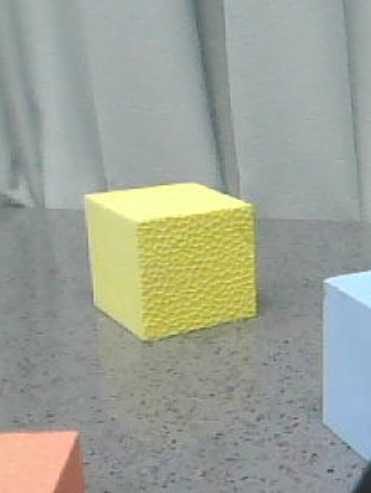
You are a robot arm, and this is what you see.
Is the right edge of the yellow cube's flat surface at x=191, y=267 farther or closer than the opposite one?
Farther
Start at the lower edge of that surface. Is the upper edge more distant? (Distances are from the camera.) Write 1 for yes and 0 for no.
0
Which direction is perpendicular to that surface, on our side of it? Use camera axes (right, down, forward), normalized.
(0.43, 0.24, -0.87)
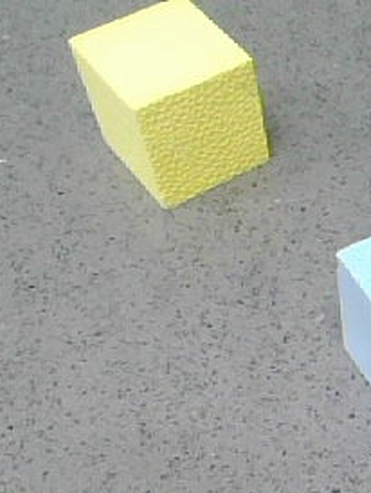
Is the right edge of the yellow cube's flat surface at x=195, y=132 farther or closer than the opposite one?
Farther
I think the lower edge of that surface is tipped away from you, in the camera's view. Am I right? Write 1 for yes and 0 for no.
1
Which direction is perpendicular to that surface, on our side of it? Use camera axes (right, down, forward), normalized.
(0.47, 0.58, -0.66)
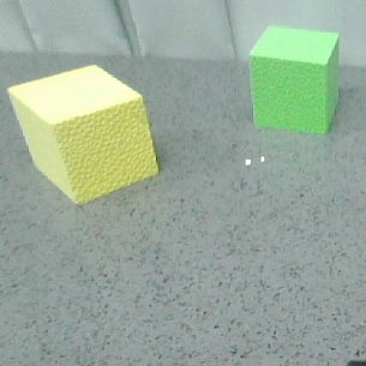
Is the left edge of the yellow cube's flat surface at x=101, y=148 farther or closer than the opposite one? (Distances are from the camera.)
Closer
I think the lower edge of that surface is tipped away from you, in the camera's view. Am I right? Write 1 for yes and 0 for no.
1
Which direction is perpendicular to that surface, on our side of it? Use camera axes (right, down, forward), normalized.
(0.54, 0.41, -0.73)
